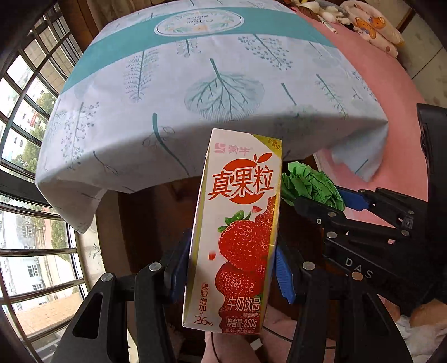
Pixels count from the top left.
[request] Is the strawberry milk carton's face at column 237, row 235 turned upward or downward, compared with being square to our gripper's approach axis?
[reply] Up.
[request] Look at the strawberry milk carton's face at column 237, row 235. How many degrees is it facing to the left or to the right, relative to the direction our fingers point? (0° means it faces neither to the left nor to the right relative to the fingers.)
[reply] 4 degrees right.
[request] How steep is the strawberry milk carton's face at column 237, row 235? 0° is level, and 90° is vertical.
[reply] 2 degrees.
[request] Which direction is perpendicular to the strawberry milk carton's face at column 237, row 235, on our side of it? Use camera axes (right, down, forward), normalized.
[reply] (0.04, -0.28, -0.96)
